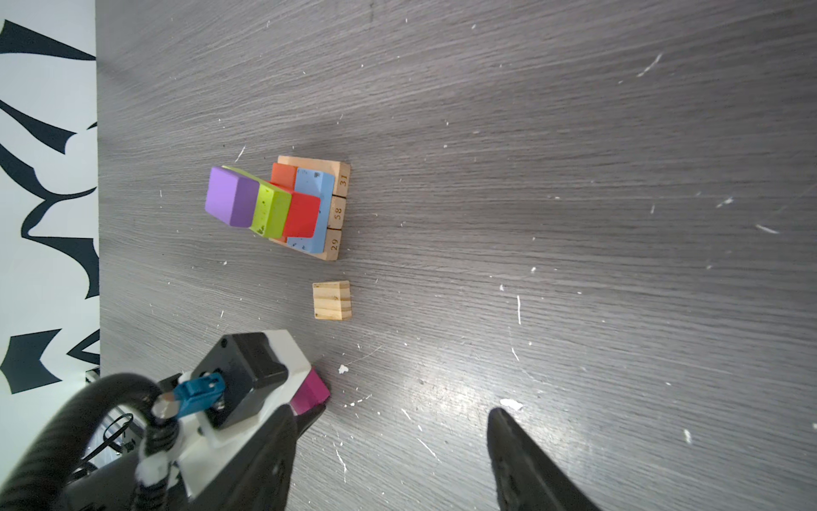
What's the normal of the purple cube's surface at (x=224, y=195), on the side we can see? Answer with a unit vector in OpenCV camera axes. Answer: [-0.43, 0.03, -0.90]
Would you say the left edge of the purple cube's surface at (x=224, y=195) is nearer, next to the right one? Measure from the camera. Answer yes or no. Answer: No
